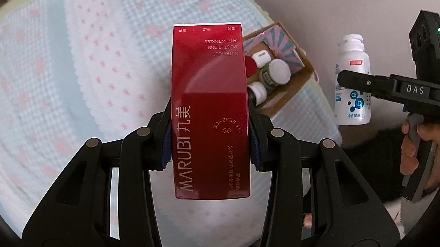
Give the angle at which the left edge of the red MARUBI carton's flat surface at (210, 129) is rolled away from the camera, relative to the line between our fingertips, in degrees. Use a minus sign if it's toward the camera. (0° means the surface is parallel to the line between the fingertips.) 1
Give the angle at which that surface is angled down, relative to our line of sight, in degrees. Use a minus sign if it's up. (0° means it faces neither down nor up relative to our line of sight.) 6
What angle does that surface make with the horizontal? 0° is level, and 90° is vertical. 17 degrees
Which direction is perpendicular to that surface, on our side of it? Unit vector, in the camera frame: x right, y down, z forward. (0.04, 0.07, -1.00)
